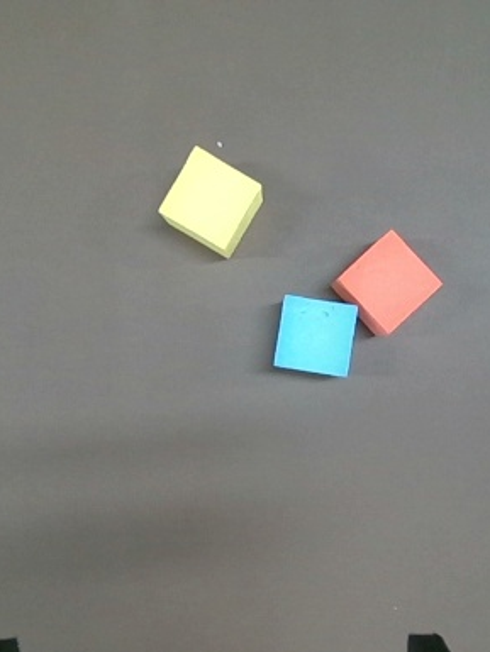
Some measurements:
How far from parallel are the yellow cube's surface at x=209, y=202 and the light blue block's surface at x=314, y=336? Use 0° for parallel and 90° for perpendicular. 2°
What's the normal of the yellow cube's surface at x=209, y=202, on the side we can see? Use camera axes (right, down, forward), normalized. x=-0.05, y=-0.02, z=-1.00
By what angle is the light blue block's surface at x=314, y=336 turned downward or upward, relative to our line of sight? Up by 1°
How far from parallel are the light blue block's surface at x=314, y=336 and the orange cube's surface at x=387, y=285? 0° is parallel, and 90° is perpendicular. 1°
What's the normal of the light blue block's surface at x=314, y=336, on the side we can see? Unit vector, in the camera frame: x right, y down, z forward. x=-0.08, y=-0.03, z=-1.00
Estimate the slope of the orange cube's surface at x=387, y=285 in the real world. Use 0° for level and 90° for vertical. 1°
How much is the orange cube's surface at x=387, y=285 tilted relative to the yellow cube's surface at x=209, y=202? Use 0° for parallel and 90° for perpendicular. 1°
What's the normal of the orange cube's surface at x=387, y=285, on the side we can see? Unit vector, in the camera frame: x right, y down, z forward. x=-0.06, y=-0.03, z=-1.00
